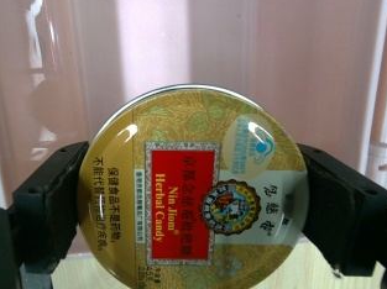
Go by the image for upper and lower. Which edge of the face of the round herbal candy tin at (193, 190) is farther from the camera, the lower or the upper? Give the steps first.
Normal (right, down, forward): (0.12, 0.20, -0.97)
Result: lower

